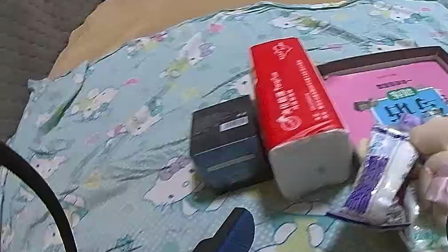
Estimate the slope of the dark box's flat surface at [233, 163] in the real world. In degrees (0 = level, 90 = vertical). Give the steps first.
Normal (right, down, forward): (0.02, 0.60, -0.80)
Up: (-0.28, -0.64, -0.72)
Result: 79 degrees
